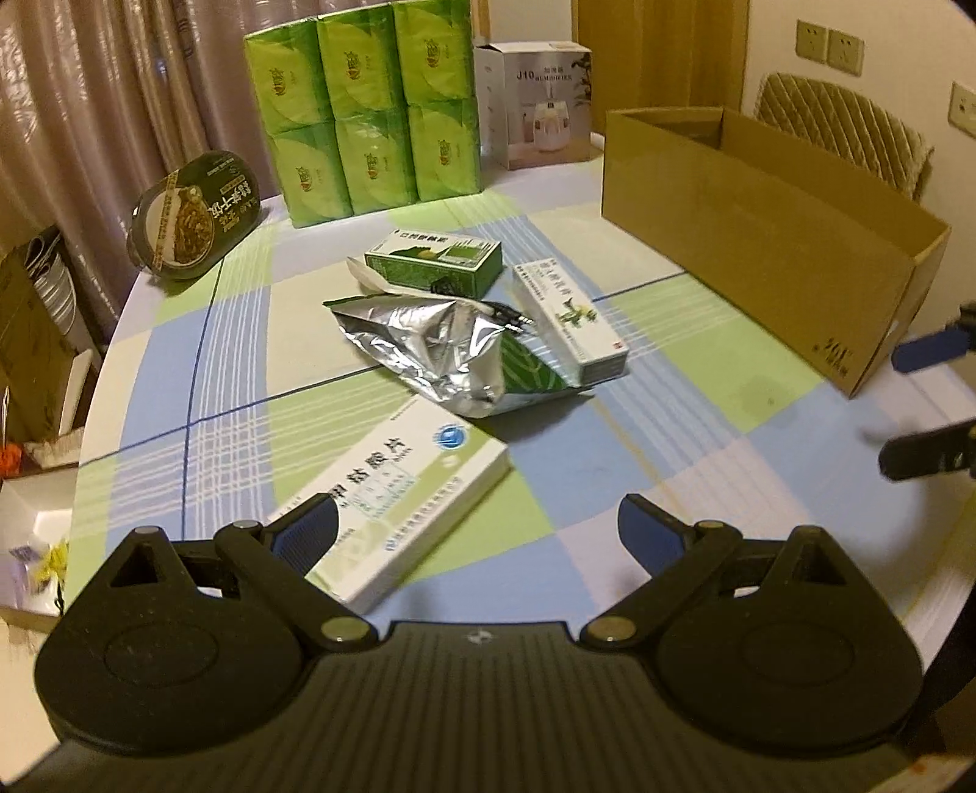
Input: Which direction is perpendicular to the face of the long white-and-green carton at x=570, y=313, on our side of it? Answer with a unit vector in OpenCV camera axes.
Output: (-0.05, -0.66, -0.75)
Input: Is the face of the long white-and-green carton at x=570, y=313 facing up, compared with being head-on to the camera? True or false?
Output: True.
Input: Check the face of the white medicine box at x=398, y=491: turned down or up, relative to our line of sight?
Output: Up.
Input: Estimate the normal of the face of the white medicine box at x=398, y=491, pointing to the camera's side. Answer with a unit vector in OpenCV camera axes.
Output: (-0.04, -0.69, -0.72)
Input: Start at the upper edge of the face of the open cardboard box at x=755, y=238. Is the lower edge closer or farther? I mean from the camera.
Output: Farther.
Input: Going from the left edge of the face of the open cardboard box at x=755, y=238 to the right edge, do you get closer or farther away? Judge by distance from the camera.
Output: Closer.
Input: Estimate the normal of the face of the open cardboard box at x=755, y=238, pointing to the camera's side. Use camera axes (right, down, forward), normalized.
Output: (-0.88, 0.41, -0.26)
